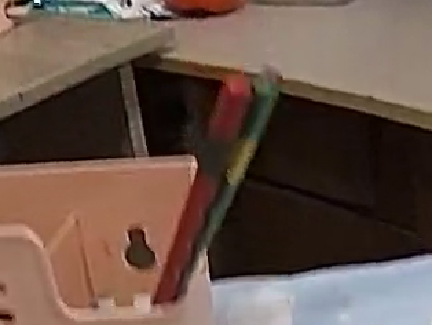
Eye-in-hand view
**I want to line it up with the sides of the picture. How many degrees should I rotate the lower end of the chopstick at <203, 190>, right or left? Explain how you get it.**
Ends: lower <161, 306>; upper <244, 75>
Result: turn it 20 deg right

